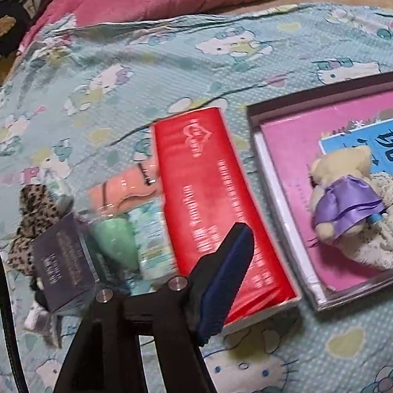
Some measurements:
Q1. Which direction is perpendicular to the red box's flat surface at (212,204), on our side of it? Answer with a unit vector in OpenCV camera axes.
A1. [-0.21, -0.44, -0.87]

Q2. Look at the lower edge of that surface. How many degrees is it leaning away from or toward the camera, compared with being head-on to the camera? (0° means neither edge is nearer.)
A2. Toward by 25°.

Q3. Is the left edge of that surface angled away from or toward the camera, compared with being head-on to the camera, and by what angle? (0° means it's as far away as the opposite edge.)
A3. Away by 10°.

